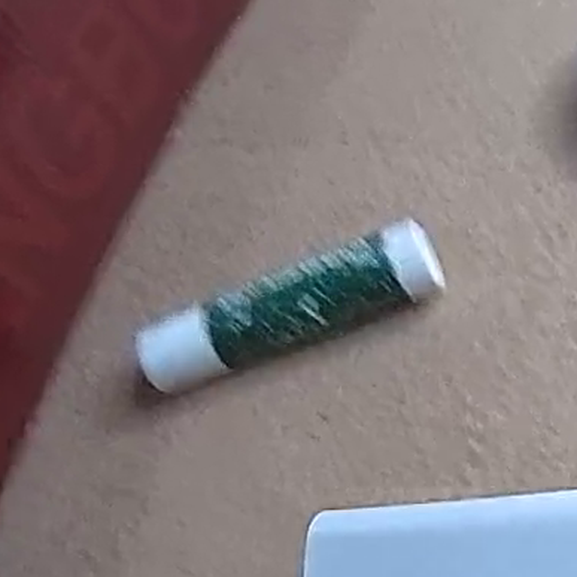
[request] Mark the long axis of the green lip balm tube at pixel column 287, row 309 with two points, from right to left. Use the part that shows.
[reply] column 435, row 252 and column 140, row 368
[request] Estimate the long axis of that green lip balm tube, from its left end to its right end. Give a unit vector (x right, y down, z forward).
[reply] (0.90, -0.35, -0.25)
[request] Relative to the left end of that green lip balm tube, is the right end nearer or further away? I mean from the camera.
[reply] nearer
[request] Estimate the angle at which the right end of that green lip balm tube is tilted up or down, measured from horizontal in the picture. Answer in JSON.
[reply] {"direction": "up", "degrees": 21}
